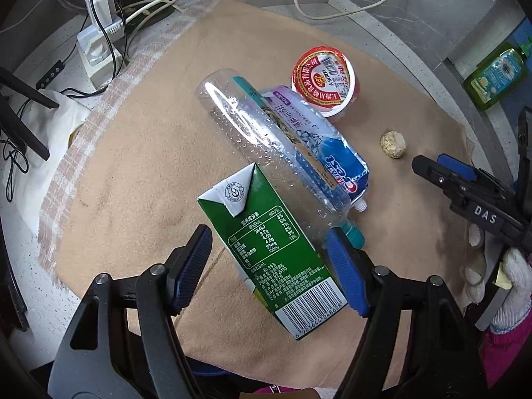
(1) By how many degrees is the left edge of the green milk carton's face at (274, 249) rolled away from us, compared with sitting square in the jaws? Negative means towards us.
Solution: 0
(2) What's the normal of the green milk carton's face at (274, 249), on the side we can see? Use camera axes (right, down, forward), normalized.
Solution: x=0.00, y=-0.08, z=-1.00
